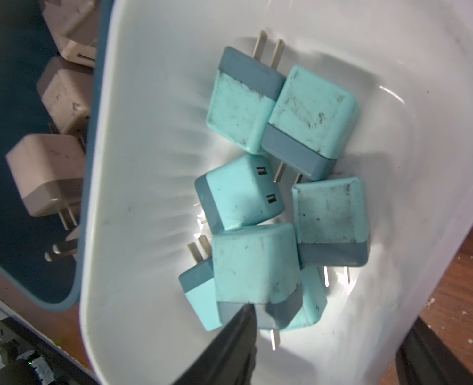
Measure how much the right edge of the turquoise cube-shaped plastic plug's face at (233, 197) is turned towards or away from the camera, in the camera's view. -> towards the camera by 34 degrees
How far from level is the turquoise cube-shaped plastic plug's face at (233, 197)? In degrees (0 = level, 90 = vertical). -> 4 degrees
